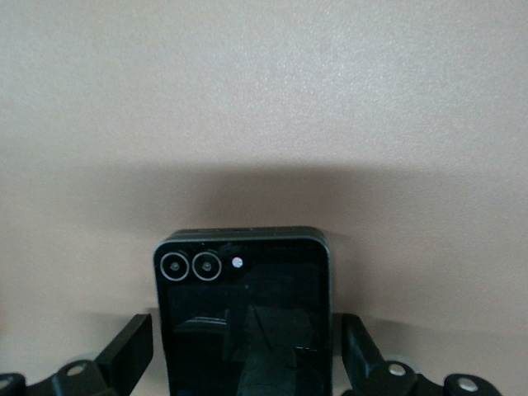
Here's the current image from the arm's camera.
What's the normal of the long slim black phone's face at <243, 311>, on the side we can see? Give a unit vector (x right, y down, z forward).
[-0.10, 0.17, -0.98]
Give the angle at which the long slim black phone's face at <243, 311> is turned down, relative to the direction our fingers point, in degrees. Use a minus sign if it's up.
5
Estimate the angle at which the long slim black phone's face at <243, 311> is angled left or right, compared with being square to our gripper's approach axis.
5° left
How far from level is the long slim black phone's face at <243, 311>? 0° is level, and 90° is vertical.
1°
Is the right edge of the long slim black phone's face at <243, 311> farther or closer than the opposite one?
Closer
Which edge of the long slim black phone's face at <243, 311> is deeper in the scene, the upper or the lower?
Lower
